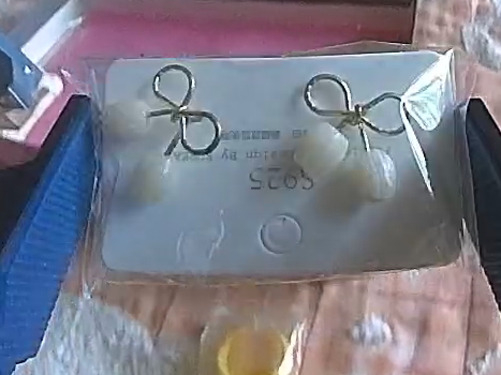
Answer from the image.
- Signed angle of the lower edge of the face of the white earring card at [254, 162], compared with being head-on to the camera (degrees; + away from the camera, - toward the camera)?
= -9
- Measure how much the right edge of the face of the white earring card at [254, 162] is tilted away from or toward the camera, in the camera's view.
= Toward the camera by 4°
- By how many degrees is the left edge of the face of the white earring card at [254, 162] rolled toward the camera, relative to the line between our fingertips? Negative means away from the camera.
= -2
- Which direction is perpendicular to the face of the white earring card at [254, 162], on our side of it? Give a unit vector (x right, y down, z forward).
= [-0.08, -0.12, -0.99]
